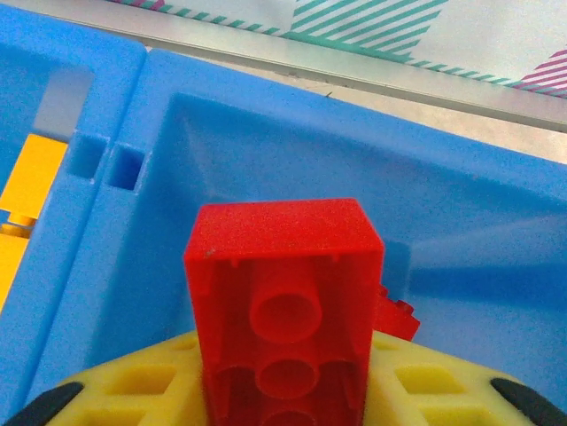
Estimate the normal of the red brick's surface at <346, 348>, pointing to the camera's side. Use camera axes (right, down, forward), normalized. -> [0.07, 0.39, -0.92]
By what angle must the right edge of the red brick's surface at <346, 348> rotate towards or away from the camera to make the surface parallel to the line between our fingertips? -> Turn it 4° towards the camera.
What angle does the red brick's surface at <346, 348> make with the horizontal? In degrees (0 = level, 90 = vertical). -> 33°.
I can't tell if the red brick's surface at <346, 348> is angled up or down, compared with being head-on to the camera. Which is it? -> Down.
